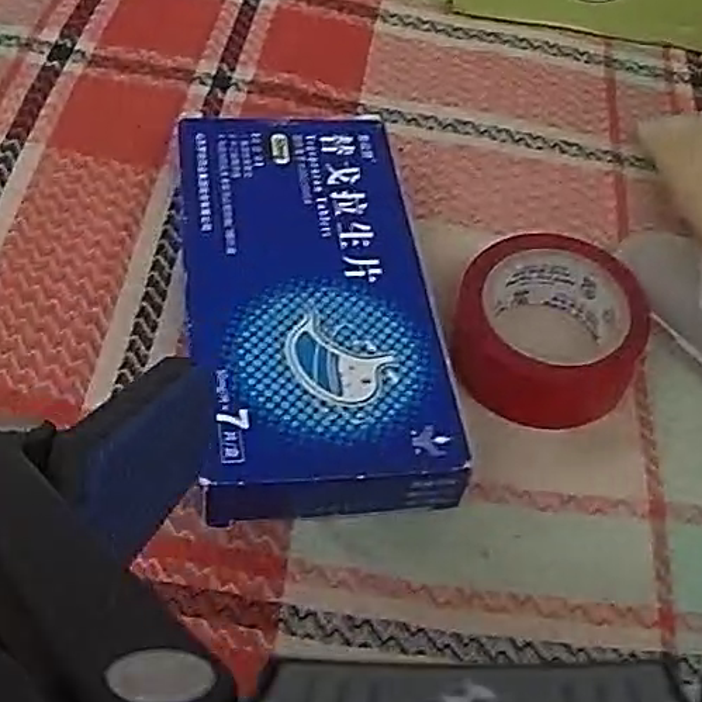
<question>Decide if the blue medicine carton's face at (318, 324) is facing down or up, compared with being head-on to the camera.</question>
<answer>up</answer>
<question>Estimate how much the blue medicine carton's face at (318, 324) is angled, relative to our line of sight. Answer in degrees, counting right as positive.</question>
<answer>5</answer>
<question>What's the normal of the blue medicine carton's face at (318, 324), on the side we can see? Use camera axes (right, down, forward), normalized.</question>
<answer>(0.09, -0.60, -0.80)</answer>
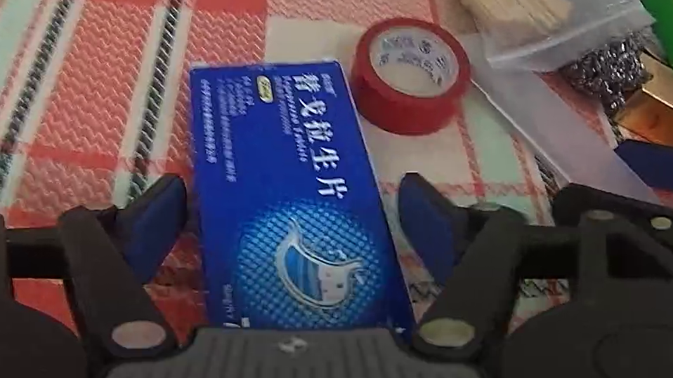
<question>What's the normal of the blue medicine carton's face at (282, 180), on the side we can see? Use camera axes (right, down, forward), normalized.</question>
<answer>(0.08, -0.50, -0.86)</answer>
